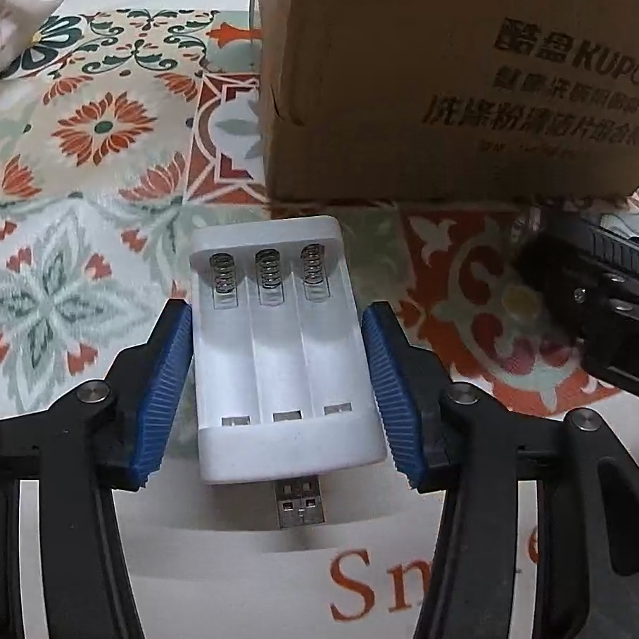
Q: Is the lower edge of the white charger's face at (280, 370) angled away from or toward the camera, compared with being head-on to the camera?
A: toward
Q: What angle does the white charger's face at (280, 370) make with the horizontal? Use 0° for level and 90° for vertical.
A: 5°
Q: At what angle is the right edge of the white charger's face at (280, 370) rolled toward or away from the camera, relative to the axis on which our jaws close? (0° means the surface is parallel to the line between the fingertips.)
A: 1° toward
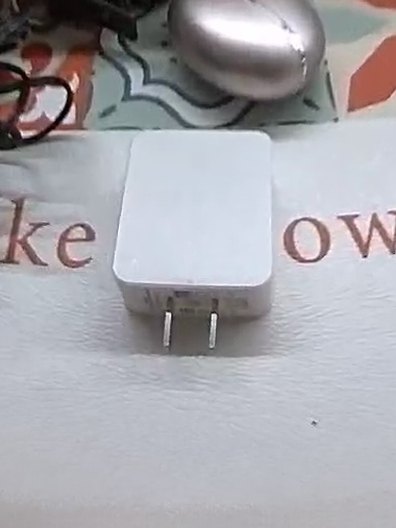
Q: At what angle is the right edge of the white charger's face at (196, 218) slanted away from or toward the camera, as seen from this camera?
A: 5° toward
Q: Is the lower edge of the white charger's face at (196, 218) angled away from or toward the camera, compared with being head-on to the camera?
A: toward
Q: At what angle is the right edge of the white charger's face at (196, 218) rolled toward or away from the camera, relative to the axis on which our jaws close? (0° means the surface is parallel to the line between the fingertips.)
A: 3° toward
